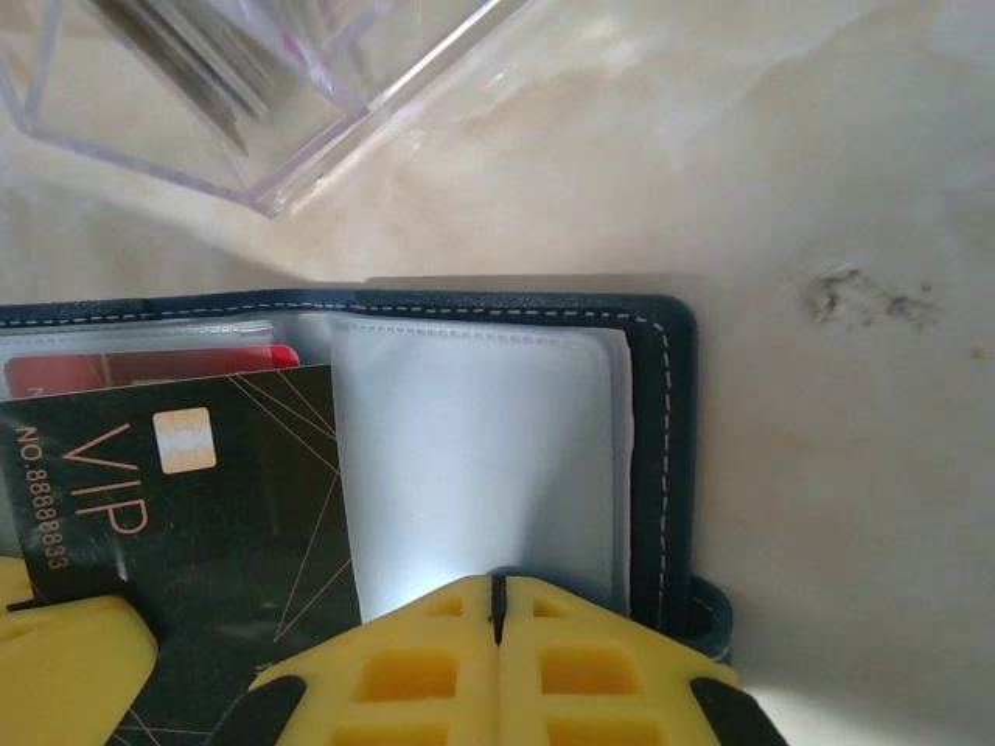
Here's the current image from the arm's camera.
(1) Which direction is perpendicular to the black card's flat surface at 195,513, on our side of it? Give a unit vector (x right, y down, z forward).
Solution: [0.22, 0.18, -0.96]
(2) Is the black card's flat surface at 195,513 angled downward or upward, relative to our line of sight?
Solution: down
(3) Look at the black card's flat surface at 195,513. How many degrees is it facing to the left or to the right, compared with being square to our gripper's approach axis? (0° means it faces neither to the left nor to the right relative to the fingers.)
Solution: right by 13 deg
